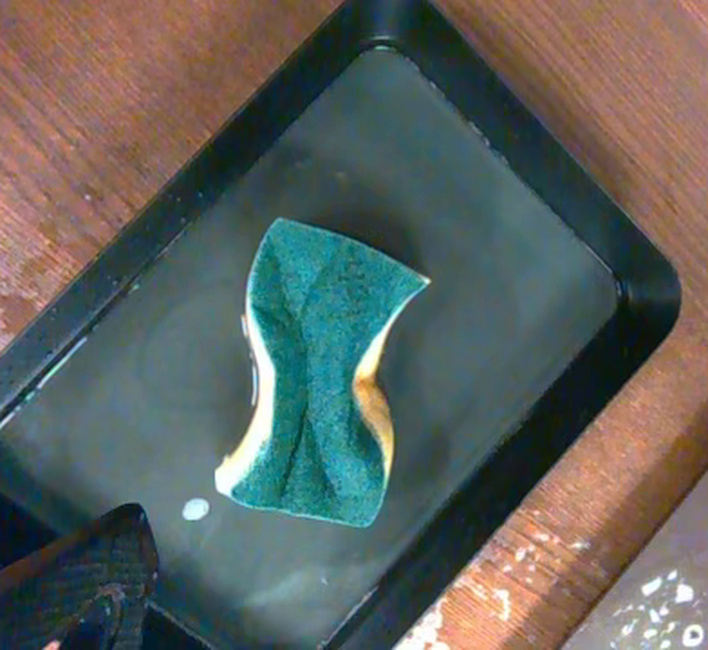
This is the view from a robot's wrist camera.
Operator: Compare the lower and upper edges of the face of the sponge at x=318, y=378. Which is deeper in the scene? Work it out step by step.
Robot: Normal (right, down, forward): x=0.04, y=0.08, z=-1.00
Result: Lower.
